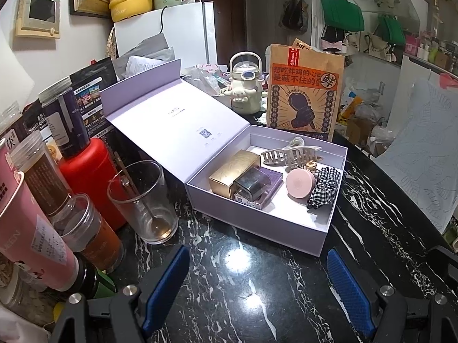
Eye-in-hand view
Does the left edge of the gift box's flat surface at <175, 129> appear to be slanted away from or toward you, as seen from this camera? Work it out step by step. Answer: Normal (right, down, forward): [0.30, -0.55, -0.78]
Result: Toward me.
